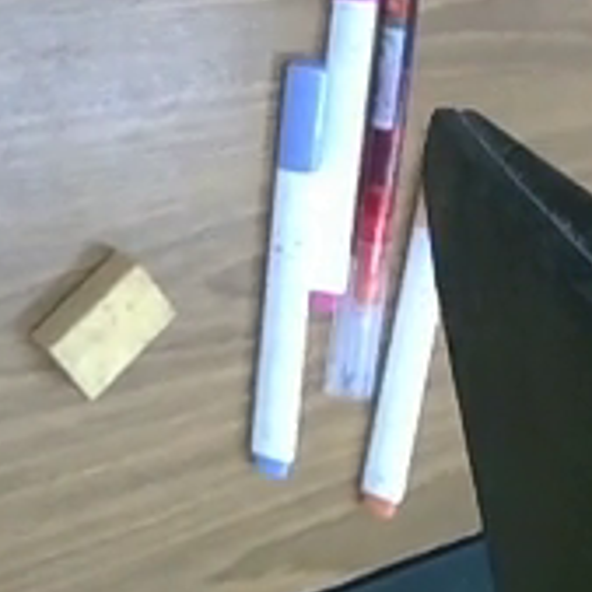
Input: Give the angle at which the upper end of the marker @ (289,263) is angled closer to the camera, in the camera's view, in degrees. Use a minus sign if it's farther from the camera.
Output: 20
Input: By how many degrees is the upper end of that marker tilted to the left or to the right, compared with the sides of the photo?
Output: 5° right
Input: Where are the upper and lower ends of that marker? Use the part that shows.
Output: (307,61) and (270,477)
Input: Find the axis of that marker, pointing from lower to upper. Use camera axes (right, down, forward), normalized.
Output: (0.09, -0.93, -0.35)
